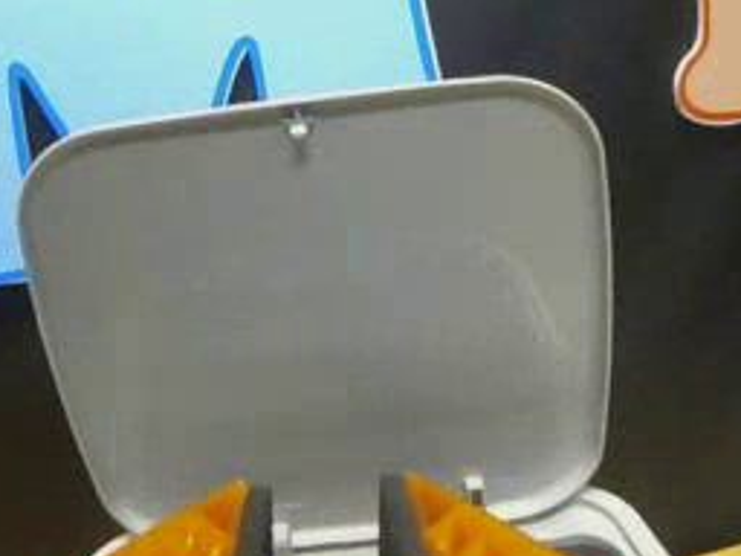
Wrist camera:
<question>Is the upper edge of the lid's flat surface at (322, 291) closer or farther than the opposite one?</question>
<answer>closer</answer>
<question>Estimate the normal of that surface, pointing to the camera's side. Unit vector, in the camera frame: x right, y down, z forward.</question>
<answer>x=0.08, y=0.43, z=-0.90</answer>
